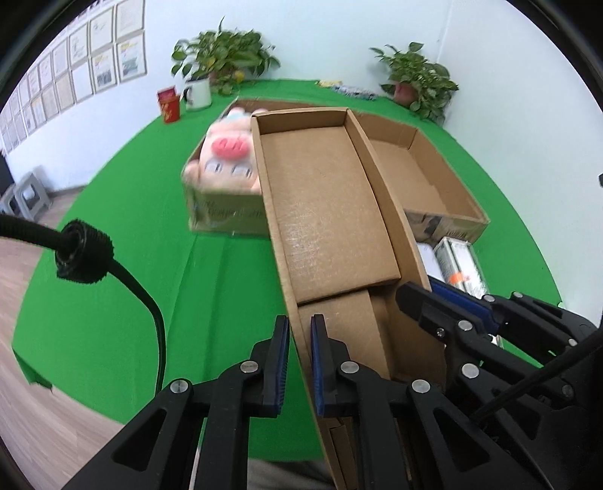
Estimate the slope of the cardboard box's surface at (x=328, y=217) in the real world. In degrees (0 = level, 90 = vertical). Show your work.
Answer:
Normal (right, down, forward): (0.07, -0.33, -0.94)
Up: (0.11, -0.63, -0.77)
Result: 20°
